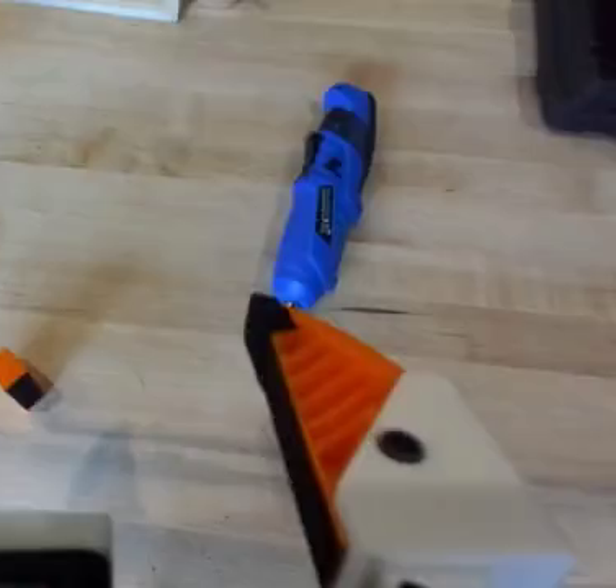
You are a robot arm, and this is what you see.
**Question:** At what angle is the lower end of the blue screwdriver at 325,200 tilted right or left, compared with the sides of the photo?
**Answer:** 15 degrees left

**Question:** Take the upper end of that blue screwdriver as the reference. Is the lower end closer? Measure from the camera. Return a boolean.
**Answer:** true

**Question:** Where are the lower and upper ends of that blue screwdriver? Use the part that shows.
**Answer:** 296,307 and 357,85

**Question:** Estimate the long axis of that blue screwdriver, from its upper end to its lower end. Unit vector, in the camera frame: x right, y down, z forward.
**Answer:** (-0.22, 0.87, -0.44)

